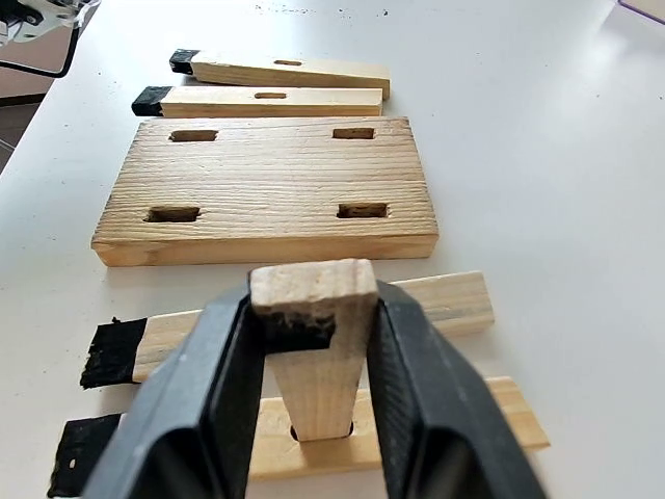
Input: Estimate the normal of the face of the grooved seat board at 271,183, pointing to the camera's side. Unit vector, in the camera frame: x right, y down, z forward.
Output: [0.03, -0.57, -0.82]
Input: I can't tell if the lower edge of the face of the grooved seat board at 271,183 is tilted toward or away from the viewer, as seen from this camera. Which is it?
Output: Toward
